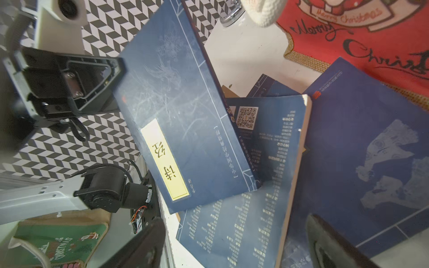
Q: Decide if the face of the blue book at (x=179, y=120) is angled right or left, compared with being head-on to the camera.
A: Left.
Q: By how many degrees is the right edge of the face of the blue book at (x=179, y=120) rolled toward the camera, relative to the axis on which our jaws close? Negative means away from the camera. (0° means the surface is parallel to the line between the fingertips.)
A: 22
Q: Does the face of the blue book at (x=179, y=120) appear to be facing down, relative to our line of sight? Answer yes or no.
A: Yes.
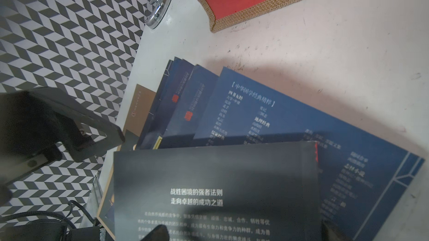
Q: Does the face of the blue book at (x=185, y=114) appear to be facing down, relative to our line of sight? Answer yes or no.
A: No.
